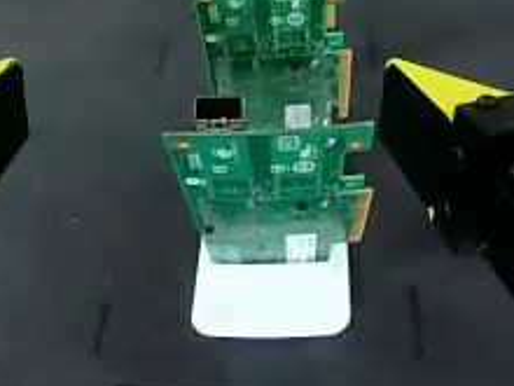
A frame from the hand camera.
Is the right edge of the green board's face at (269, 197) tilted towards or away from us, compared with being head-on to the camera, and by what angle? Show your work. Normal (right, down, forward): x=-0.02, y=0.87, z=-0.48
Result: 0°
